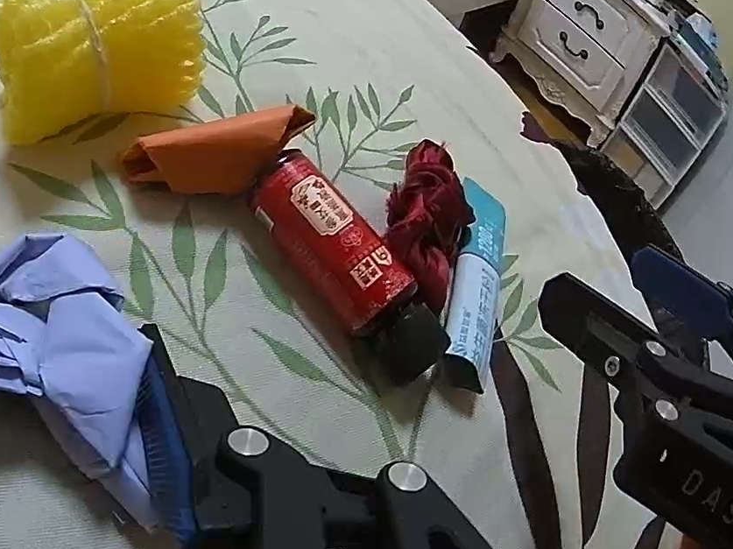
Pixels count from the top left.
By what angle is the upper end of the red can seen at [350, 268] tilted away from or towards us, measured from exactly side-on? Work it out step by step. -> Ends: upper [268, 169]; lower [426, 370]
Axis, lower to upper (right, down, forward): (-0.64, -0.76, 0.05)
Result: 5° away
